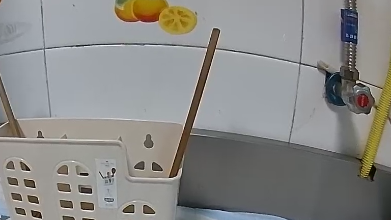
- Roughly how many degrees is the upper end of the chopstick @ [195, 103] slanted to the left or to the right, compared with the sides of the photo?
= 17 degrees to the right
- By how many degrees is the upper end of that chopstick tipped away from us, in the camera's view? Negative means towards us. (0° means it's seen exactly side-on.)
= -1
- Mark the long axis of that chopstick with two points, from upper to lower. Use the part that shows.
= [216, 28] and [172, 178]
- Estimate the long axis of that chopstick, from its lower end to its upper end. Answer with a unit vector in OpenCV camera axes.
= x=0.30, y=-0.95, z=-0.04
